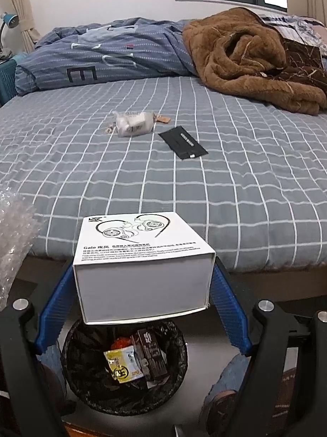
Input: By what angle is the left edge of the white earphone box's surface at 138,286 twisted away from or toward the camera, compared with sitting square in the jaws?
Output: toward by 8 degrees
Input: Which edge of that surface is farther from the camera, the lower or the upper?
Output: lower
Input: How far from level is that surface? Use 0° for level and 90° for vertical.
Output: 57 degrees
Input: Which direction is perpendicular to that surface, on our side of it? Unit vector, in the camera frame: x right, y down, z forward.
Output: x=0.21, y=0.24, z=-0.95
